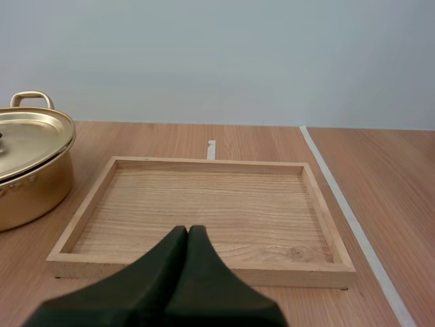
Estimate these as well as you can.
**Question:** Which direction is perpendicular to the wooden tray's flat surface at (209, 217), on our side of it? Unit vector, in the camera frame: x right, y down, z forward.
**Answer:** x=0.02, y=-0.81, z=-0.59

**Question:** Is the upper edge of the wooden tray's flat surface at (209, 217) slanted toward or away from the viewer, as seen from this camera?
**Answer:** Away.

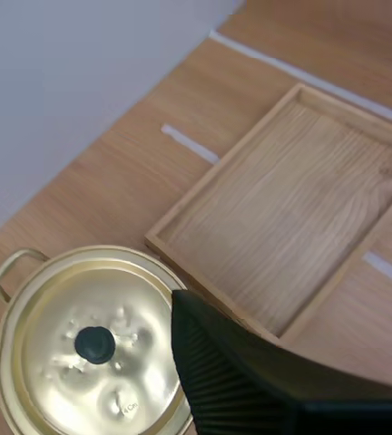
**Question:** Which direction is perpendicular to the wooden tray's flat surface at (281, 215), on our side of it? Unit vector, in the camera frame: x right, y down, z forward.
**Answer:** x=0.01, y=-0.44, z=-0.90

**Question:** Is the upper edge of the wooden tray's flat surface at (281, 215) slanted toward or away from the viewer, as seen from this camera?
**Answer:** Away.

